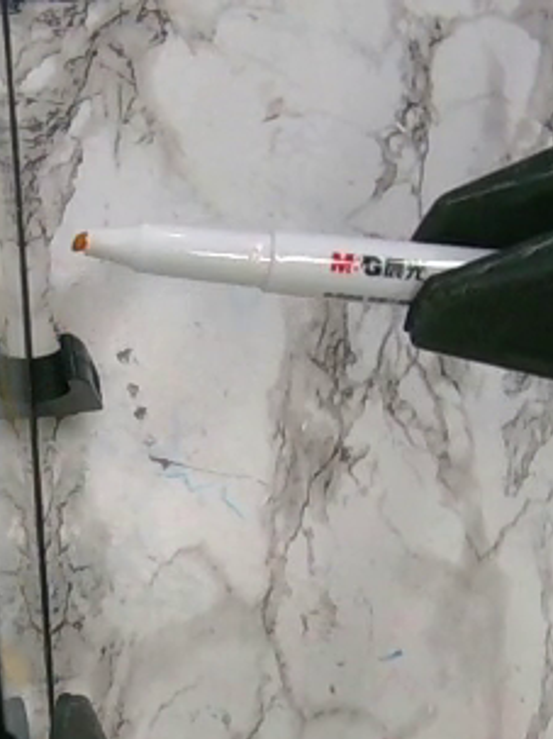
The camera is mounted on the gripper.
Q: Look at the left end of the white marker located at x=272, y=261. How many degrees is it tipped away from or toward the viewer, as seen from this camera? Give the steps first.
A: Ends: left x=74, y=244; right x=483, y=280
Axis, right to left (right, down, forward): [-0.98, -0.11, -0.15]
Result: 8° toward
